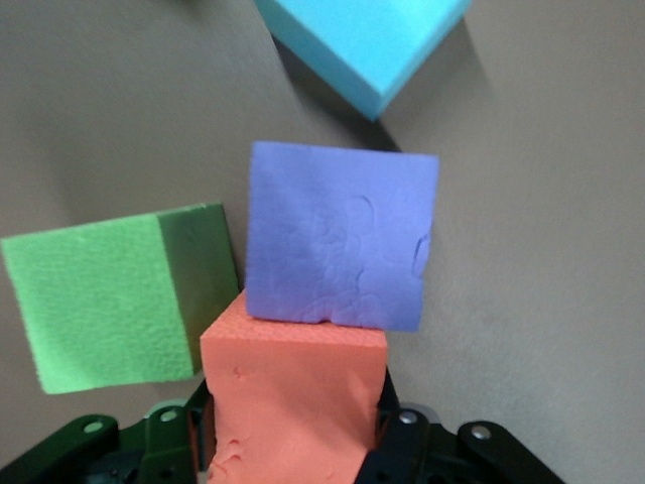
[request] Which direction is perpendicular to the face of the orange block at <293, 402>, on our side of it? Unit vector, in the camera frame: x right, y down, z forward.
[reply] [-0.06, 0.22, -0.97]
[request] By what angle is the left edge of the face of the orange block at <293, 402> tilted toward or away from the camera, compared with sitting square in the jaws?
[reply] away from the camera by 3°
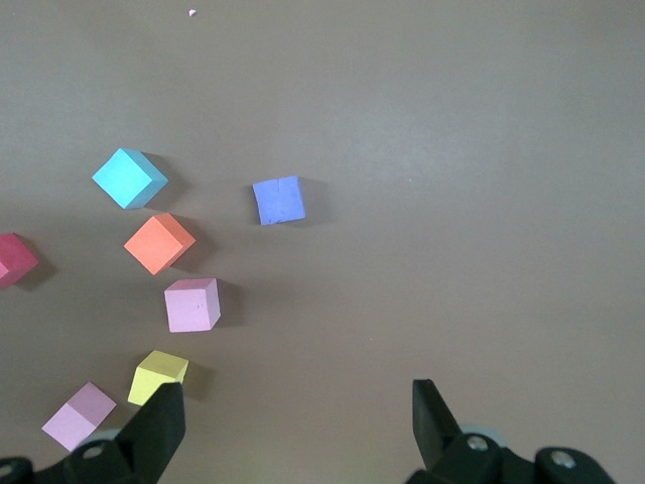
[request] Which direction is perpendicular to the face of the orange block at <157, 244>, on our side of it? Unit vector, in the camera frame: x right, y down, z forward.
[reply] [-0.03, 0.12, -0.99]
